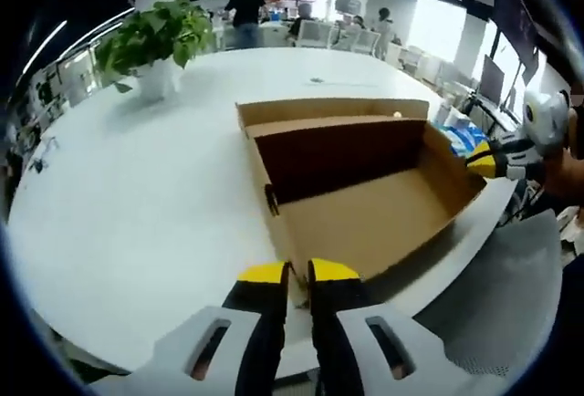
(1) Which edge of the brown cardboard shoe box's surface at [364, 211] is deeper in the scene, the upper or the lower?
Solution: Upper.
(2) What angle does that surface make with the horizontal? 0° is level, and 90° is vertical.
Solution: 0°.
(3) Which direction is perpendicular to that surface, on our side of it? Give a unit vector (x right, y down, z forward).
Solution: x=0.06, y=-0.58, z=-0.82
